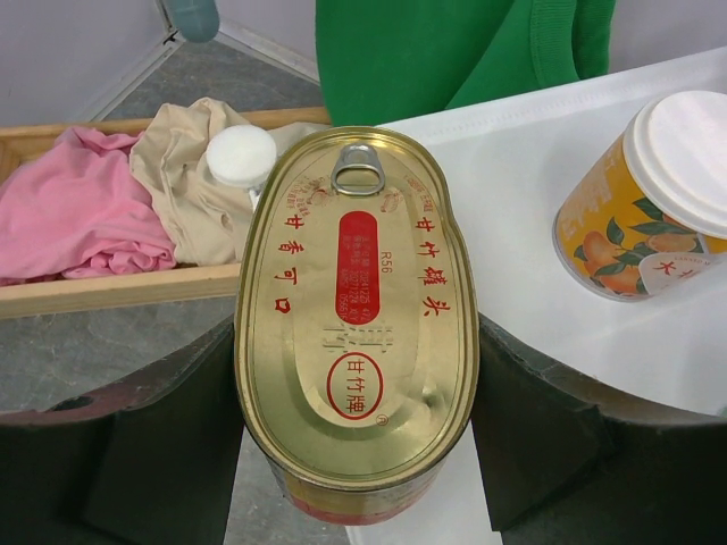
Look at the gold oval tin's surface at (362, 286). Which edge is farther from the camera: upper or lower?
The upper edge
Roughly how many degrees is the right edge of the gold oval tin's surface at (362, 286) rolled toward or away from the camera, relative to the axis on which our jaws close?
1 deg away from the camera
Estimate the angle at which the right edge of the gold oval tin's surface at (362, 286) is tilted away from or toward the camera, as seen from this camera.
2 deg away from the camera
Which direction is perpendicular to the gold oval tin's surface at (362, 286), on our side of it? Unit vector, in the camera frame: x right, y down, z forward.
x=0.03, y=-0.38, z=-0.92
